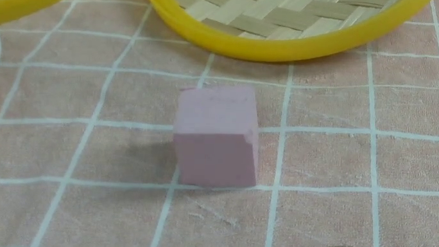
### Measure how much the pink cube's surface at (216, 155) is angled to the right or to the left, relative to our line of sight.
to the left by 10°

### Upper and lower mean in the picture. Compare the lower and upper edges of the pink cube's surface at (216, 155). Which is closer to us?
the upper edge

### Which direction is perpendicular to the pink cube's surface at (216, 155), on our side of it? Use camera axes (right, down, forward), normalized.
[-0.13, 0.65, -0.75]

